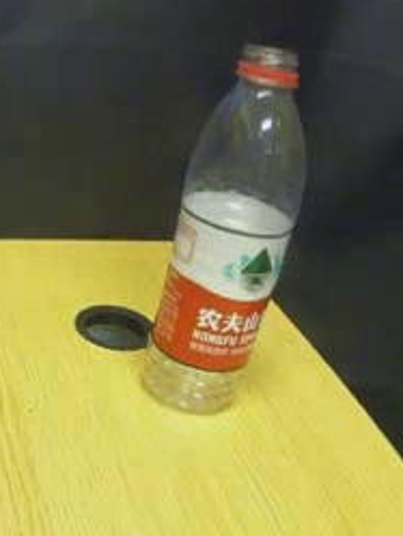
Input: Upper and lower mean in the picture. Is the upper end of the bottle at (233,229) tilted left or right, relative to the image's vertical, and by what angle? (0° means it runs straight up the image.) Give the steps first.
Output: Ends: upper (266,46); lower (180,409)
Result: Right by 13 degrees
